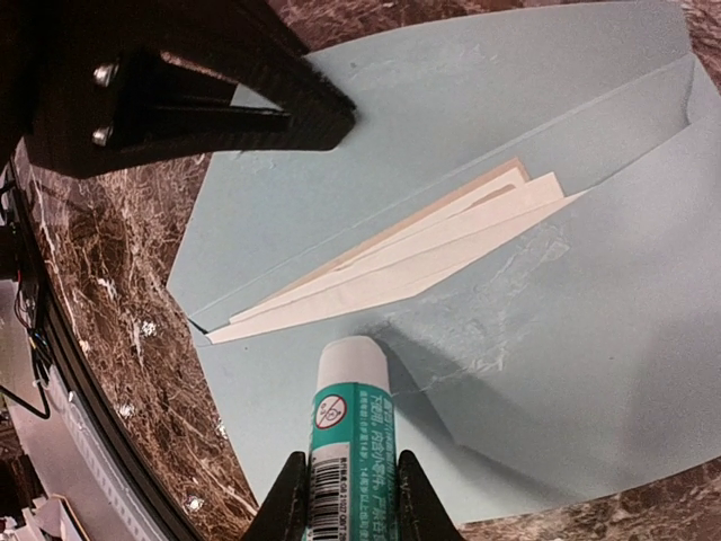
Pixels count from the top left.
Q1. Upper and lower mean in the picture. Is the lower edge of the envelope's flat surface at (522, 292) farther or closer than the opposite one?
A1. Farther

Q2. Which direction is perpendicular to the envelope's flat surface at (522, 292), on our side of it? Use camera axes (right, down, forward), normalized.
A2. [-0.45, 0.09, -0.89]

